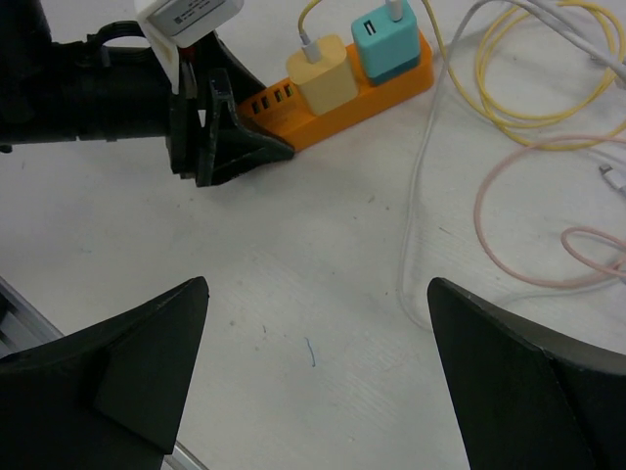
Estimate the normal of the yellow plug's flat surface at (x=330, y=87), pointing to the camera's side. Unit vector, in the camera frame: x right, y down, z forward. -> (0.30, 0.88, -0.36)
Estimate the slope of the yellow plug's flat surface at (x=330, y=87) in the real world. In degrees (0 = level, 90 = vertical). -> 83°
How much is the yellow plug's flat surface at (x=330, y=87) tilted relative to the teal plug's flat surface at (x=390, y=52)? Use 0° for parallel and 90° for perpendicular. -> 4°
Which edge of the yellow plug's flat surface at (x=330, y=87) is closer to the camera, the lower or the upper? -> upper
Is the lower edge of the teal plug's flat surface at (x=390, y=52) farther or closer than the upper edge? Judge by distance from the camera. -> farther
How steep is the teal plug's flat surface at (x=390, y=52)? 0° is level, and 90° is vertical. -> 80°
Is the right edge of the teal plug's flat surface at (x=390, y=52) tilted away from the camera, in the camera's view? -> yes
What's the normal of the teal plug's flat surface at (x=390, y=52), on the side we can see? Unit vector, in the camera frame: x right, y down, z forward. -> (0.26, 0.88, -0.40)
